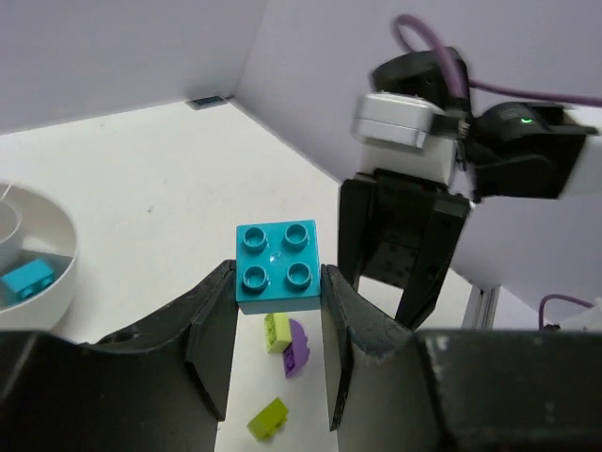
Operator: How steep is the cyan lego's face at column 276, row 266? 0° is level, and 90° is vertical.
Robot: 32°.
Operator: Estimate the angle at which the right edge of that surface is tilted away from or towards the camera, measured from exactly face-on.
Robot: 6° towards the camera.
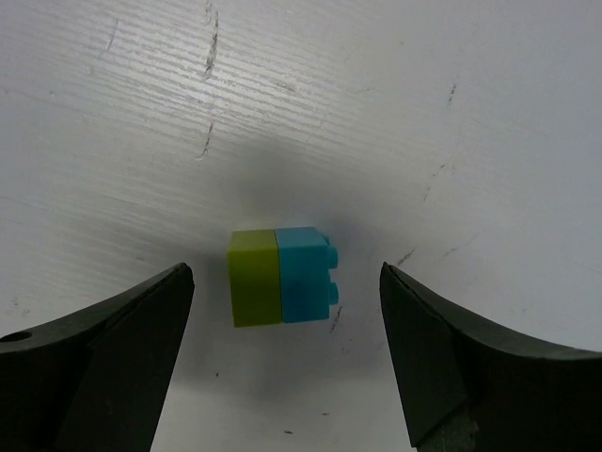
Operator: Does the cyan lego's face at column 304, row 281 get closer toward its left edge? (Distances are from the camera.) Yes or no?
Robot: Yes.
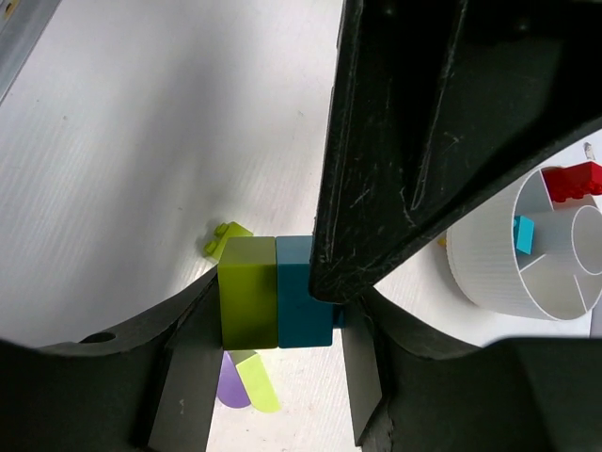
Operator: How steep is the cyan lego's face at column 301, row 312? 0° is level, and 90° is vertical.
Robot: 32°.
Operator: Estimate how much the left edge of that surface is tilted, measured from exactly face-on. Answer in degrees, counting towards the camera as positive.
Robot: 4
